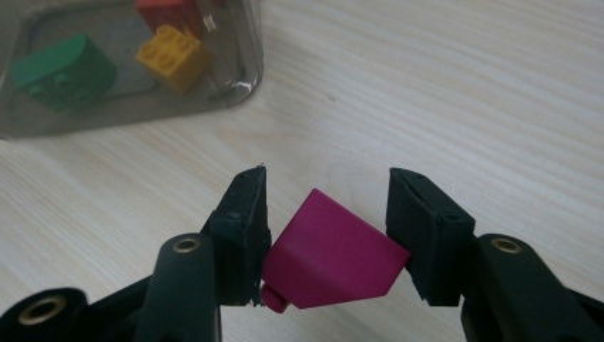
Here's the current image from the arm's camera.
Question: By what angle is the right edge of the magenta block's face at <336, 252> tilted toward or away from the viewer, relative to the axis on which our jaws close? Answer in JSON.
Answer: {"direction": "toward", "degrees": 3}

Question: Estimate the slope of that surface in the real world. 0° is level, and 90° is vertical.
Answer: 3°

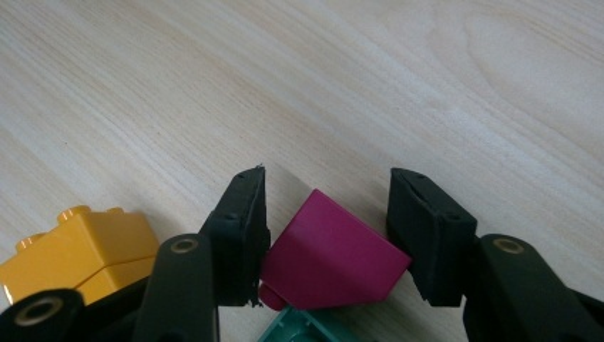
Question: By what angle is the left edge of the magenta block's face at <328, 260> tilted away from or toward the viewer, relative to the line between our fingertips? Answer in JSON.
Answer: {"direction": "away", "degrees": 6}

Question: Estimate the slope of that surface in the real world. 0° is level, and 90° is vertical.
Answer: 4°

